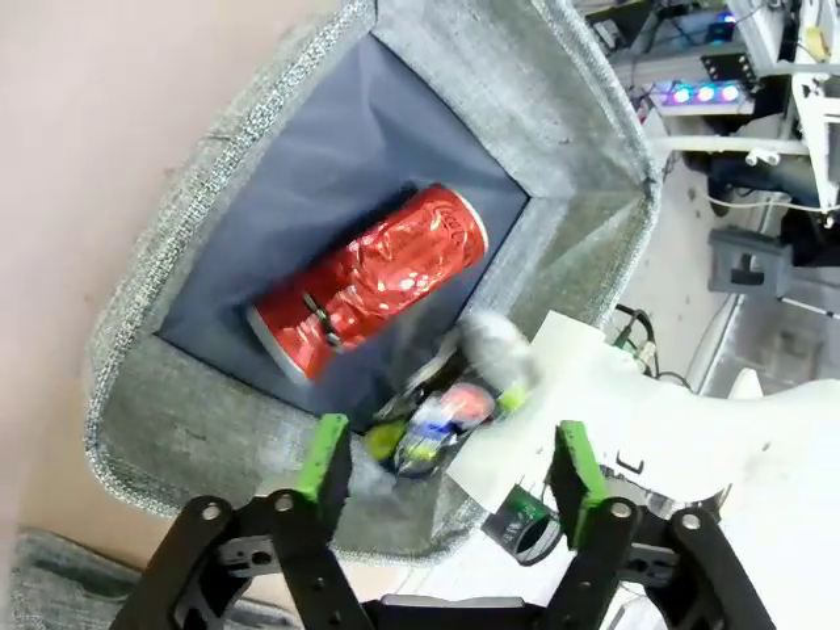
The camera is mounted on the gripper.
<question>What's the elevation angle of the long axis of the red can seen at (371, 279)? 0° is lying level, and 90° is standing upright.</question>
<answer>9°</answer>
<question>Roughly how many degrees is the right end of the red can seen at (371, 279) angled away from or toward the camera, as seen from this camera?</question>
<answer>away by 7°</answer>
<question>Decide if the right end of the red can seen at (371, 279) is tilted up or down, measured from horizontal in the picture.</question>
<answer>up</answer>
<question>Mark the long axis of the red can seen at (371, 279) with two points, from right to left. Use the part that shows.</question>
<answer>(475, 210) and (268, 351)</answer>
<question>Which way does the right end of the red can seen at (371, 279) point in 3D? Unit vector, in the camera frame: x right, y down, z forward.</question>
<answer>x=0.81, y=-0.57, z=0.15</answer>
